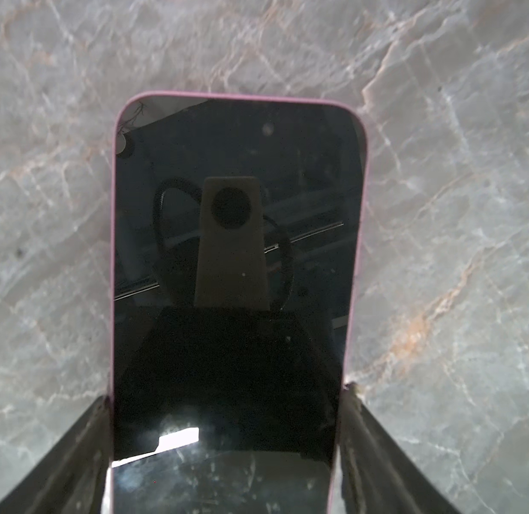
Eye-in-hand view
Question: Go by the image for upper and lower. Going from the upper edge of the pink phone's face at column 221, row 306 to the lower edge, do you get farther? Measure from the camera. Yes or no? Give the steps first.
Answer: Normal (right, down, forward): [0.17, 0.14, -0.98]
Result: yes

